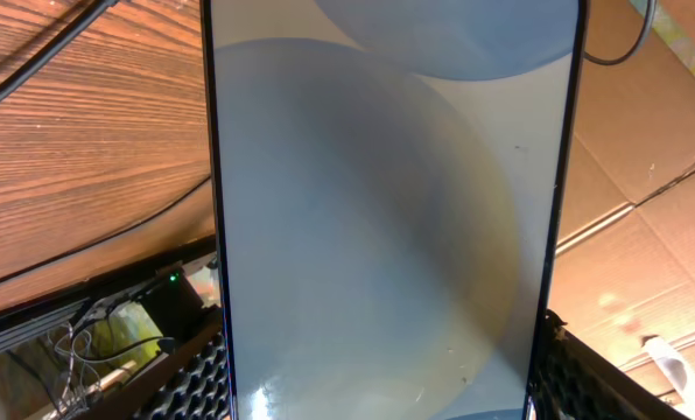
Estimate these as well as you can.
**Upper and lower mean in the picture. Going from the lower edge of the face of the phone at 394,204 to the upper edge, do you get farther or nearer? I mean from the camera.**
nearer

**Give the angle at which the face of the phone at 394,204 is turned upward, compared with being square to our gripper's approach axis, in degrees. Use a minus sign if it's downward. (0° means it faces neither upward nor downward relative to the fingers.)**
14

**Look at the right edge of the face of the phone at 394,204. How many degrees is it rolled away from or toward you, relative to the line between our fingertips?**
1° toward me

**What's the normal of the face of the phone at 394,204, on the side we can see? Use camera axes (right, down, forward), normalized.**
x=-0.07, y=0.21, z=-0.97

